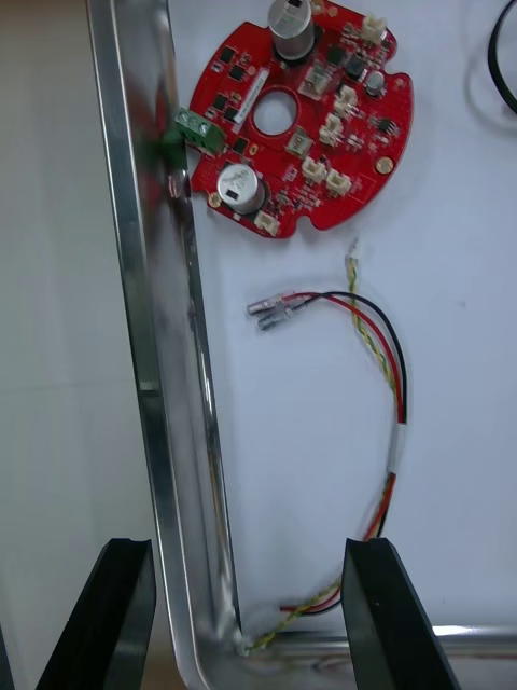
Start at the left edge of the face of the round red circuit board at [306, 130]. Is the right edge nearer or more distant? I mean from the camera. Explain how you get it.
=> Normal (right, down, forward): x=-0.24, y=0.06, z=-0.97
Result: nearer
